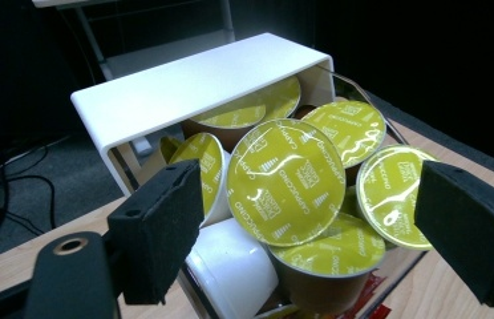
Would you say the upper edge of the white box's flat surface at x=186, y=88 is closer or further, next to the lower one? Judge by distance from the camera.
Further.

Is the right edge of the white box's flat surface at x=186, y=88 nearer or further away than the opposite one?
Nearer.

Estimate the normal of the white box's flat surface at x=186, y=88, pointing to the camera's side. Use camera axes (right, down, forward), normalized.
x=-0.10, y=-0.74, z=-0.66

